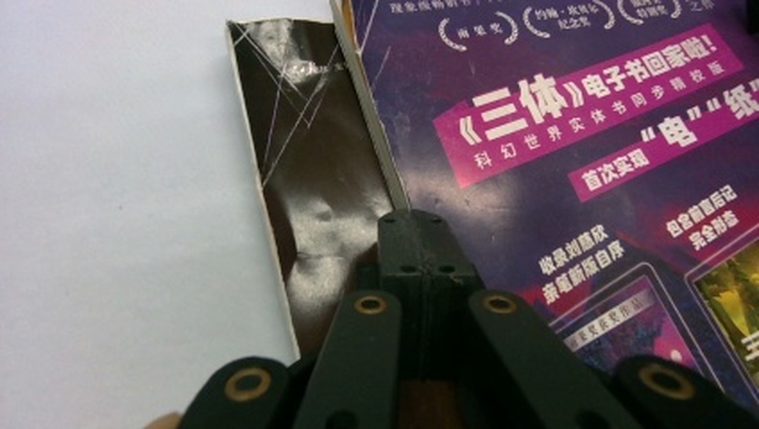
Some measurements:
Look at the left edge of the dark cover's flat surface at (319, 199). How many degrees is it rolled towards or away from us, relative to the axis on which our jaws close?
10 deg towards

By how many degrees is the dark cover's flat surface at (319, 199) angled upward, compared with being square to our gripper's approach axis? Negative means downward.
36

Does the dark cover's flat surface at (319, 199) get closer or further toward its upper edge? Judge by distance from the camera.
Further

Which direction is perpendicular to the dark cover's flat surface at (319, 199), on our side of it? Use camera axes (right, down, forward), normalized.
[0.17, -0.31, -0.94]

